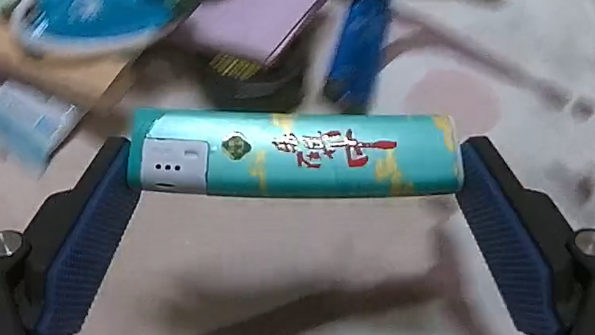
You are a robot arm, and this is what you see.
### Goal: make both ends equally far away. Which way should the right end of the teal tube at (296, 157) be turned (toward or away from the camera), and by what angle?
Turn it 2 degrees toward the camera.

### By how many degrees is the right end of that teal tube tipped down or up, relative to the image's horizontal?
3 degrees down.

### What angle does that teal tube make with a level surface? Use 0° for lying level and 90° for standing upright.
0 degrees.

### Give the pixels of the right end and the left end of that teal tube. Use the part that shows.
(464, 158) and (128, 144)

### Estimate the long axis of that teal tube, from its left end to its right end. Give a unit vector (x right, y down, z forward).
x=1.00, y=0.04, z=0.04

